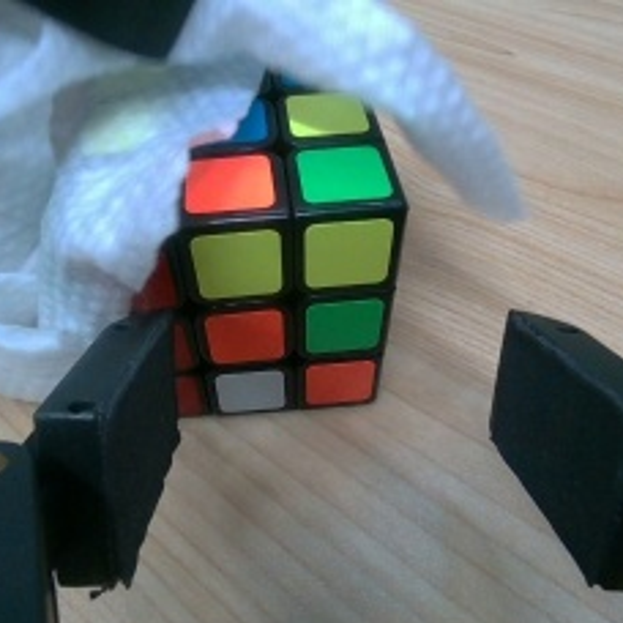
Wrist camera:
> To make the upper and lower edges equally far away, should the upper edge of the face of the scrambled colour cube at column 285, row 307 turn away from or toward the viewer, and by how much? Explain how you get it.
Normal (right, down, forward): (0.10, 0.69, -0.72)
Result: Turn it 43 deg away from the viewer.
